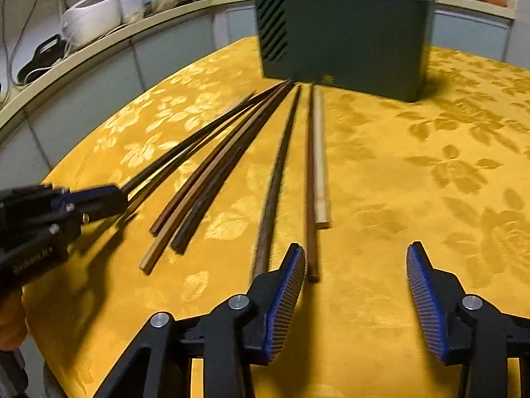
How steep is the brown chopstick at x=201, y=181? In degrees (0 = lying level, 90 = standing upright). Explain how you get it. Ends: upper x=270, y=99; lower x=143, y=271
Axis, lower to upper (right, down, forward): (0.38, -0.70, 0.60)
Up: (-0.20, -0.70, -0.69)
Result: 0 degrees.
